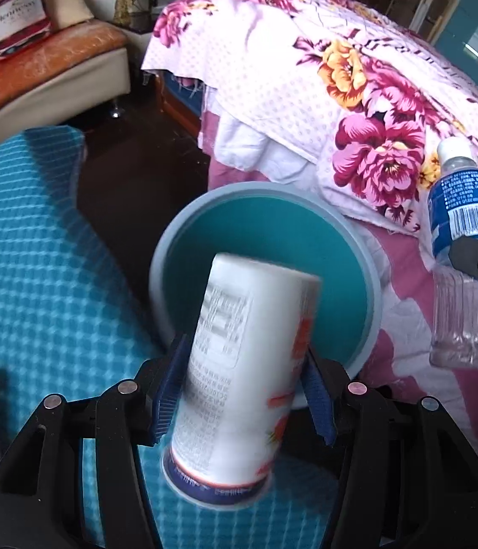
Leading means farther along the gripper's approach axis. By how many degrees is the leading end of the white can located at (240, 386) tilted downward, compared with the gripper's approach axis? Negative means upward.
-65
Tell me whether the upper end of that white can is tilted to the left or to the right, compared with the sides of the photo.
right
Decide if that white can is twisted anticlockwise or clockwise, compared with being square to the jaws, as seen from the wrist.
clockwise
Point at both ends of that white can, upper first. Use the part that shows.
(268, 262) and (208, 506)
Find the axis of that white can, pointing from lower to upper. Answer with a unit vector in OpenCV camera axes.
(0.22, -0.96, 0.17)
